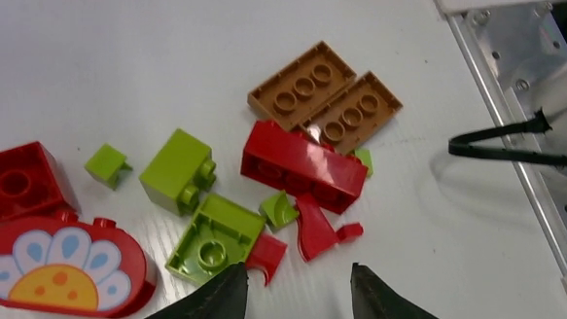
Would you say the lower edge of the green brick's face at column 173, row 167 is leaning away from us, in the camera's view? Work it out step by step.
Normal (right, down, forward): (0.15, -0.40, -0.90)
Result: No
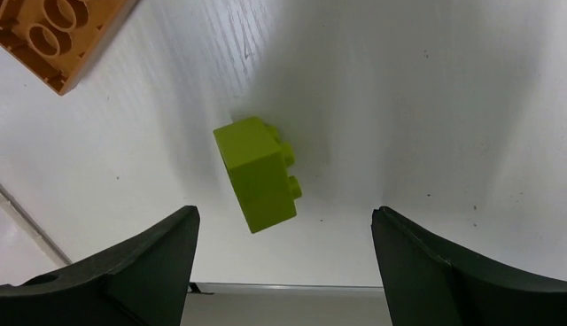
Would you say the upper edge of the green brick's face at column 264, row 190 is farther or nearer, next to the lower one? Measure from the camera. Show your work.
Normal (right, down, forward): (0.24, 0.52, -0.82)
Result: Nearer
